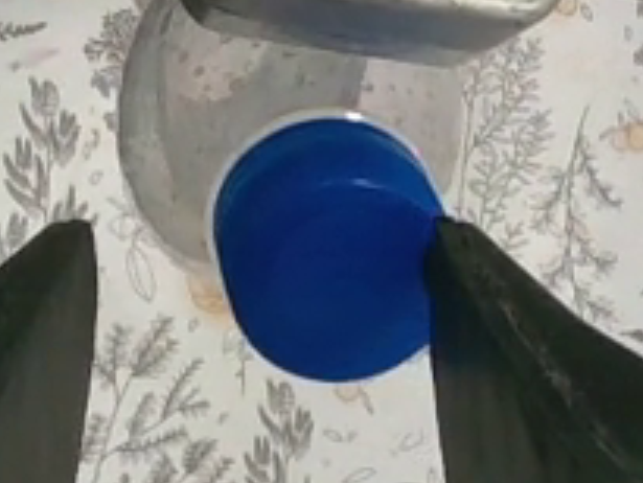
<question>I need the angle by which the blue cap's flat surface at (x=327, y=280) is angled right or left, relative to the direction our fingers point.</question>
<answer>Right by 2 degrees.</answer>
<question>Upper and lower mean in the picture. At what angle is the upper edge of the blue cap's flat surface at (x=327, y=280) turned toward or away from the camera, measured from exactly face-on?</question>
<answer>Toward by 26 degrees.</answer>
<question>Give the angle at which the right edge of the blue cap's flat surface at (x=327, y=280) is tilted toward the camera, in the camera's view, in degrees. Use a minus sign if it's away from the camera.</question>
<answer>-4</answer>
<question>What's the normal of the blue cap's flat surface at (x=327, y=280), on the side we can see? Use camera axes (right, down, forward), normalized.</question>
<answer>[0.06, 0.40, -0.91]</answer>
